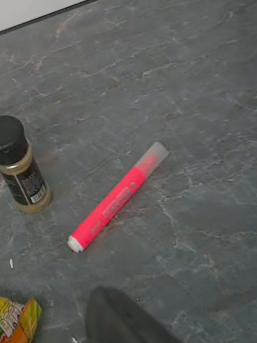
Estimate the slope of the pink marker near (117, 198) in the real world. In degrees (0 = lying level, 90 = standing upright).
1°

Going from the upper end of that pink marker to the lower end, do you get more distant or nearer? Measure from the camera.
nearer

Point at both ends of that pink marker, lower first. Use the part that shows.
(71, 248) and (164, 146)

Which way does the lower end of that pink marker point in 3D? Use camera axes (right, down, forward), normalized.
x=-0.59, y=0.67, z=-0.46

